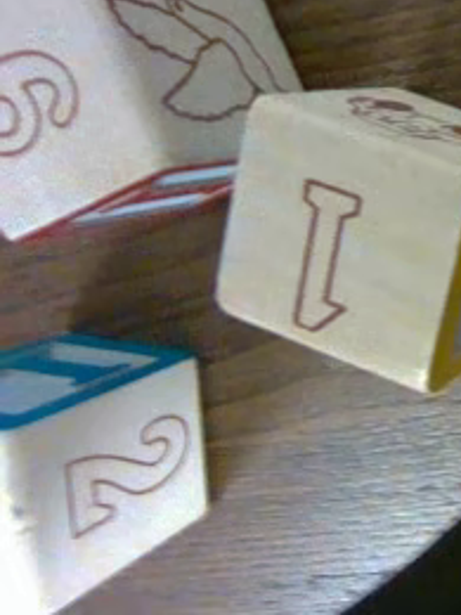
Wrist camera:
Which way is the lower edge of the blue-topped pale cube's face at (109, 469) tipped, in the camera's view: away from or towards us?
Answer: Away
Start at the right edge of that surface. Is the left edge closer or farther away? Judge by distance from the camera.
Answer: Closer
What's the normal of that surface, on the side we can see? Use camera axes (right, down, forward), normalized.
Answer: (0.70, 0.11, -0.70)
